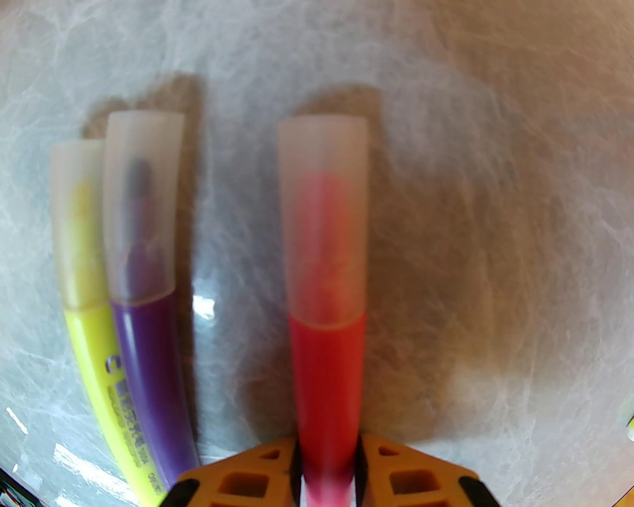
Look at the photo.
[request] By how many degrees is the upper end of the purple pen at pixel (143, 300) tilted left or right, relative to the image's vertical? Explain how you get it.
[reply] Ends: upper (143, 110); lower (185, 485)
Result: left by 6 degrees
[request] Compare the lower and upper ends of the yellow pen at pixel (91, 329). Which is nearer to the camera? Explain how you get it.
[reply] Ends: upper (77, 140); lower (158, 506)
Axis, lower to upper (right, down, forward): [0.09, -0.96, -0.26]
Result: upper
